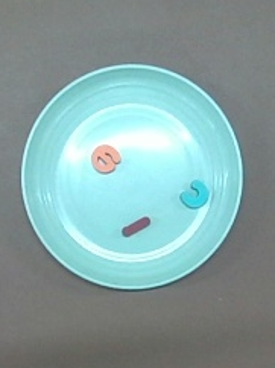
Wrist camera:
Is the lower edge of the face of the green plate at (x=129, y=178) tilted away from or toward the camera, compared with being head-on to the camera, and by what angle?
toward by 3°
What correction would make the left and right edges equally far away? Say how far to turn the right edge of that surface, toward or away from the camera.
turn it toward the camera by 3°
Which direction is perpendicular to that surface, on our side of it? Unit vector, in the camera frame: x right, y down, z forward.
(0.07, -0.04, -1.00)
